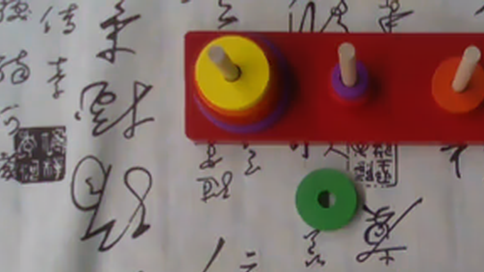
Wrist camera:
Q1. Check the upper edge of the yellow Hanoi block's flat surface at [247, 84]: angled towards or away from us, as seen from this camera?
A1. away

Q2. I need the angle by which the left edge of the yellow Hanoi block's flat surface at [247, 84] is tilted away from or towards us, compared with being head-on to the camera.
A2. 9 degrees away

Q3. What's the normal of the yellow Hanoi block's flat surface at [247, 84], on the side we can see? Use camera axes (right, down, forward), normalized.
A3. x=-0.17, y=-0.21, z=-0.96

